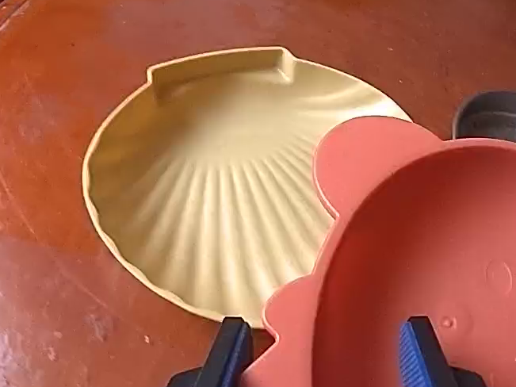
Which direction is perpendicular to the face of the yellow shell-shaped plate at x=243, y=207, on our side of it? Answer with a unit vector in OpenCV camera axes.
(0.16, -0.57, -0.80)
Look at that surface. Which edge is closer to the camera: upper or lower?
The lower edge
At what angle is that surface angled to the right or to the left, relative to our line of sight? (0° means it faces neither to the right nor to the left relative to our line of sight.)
To the right by 9°
